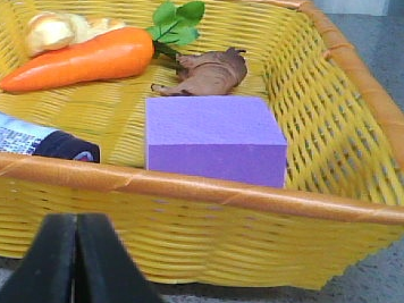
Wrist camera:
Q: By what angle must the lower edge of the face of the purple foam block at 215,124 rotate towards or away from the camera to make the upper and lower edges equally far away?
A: Turn it away from the camera by 66°
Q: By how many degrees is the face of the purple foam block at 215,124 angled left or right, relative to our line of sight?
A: Right by 6°
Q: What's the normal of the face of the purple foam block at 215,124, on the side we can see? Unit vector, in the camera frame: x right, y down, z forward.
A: x=0.04, y=-0.89, z=-0.45
